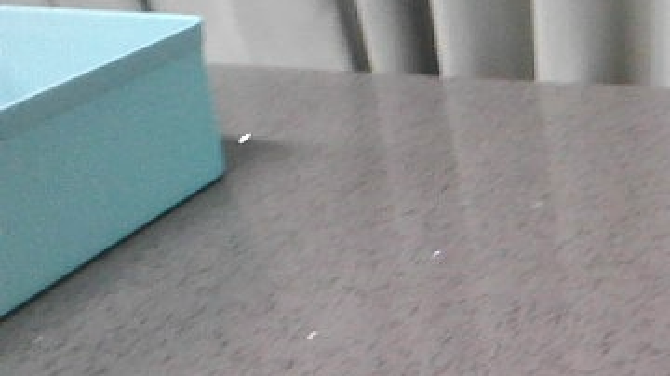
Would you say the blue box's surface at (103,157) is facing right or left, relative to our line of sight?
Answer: Right.
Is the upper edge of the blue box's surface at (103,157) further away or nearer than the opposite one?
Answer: Nearer.
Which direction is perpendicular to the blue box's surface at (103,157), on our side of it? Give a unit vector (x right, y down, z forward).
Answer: (0.82, 0.18, -0.54)
